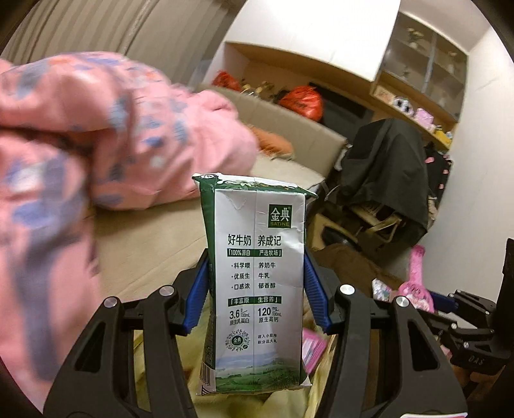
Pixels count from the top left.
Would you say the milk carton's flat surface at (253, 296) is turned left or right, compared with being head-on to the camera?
right
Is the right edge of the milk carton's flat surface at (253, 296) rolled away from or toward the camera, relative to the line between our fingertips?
away
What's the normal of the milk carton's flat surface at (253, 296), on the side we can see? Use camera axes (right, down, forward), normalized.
[0.25, -0.22, -0.94]
